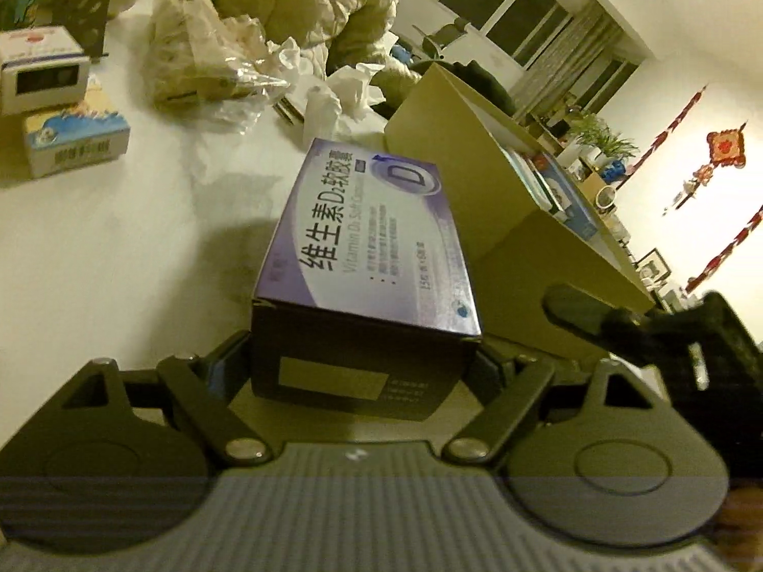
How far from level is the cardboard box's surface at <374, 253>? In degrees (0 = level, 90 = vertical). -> 21°
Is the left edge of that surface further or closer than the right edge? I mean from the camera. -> Closer
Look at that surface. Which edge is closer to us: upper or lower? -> The lower edge
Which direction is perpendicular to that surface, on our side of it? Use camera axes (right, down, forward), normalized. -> (0.24, -0.69, -0.68)
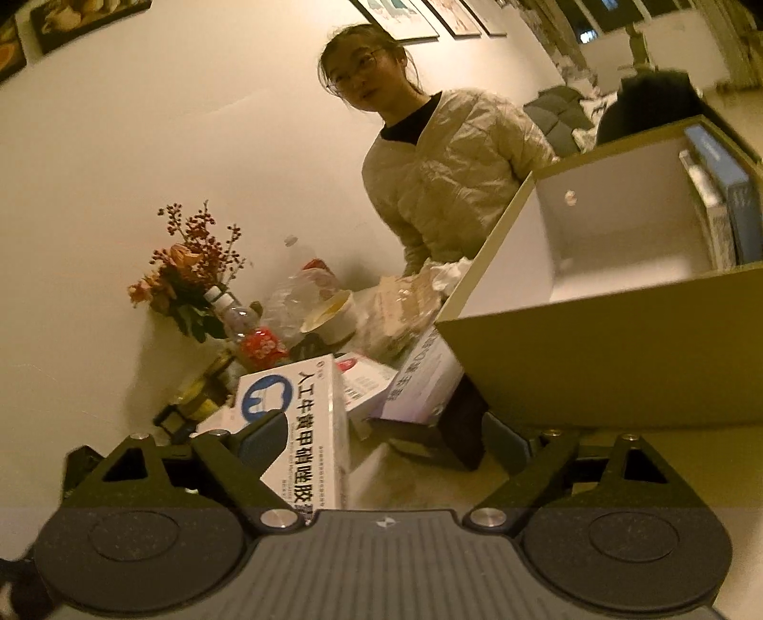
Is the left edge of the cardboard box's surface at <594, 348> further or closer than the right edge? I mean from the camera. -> Further
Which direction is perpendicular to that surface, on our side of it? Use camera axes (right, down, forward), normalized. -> (-0.51, 0.66, -0.55)
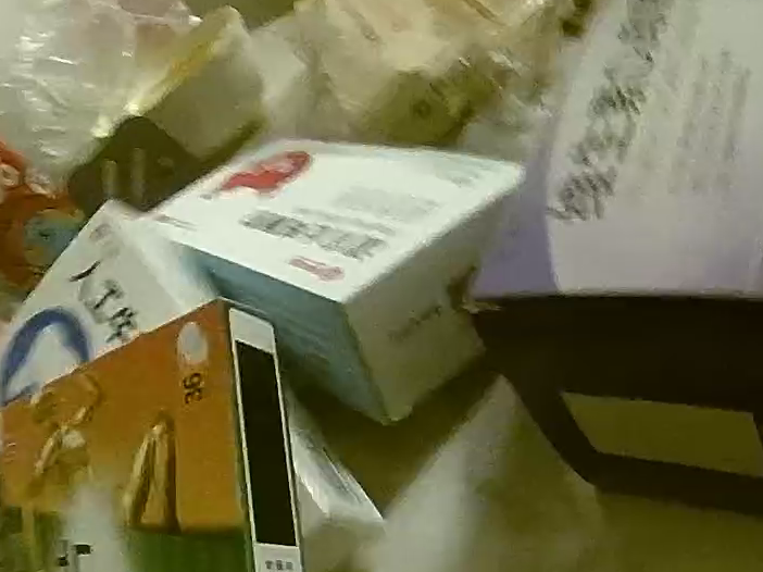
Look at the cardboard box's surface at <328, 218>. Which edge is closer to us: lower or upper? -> The lower edge
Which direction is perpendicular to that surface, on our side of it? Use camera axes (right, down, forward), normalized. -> (-0.31, -0.83, -0.46)
